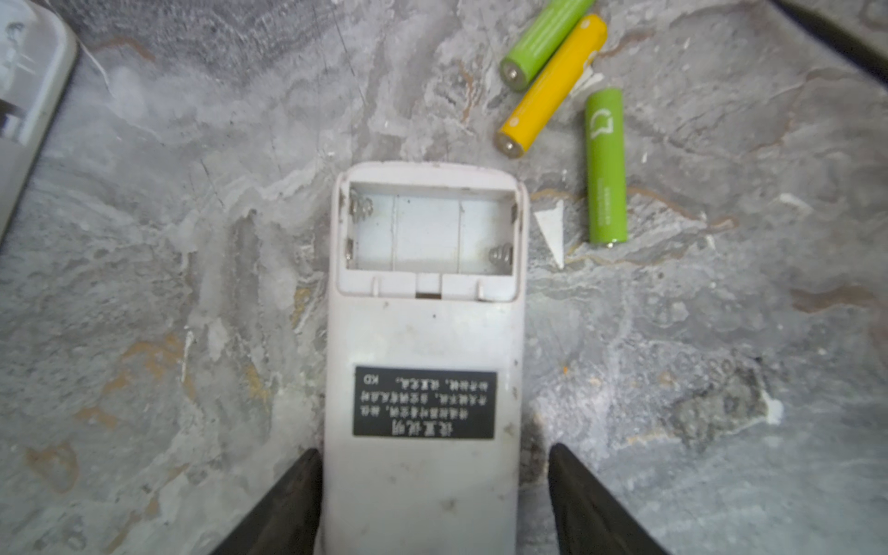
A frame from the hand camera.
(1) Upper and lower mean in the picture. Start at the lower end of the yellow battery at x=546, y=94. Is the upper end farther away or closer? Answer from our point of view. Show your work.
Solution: Ends: upper x=600, y=18; lower x=503, y=153
Axis, lower to upper (right, down, forward): x=0.60, y=-0.79, z=0.08
Result: farther away
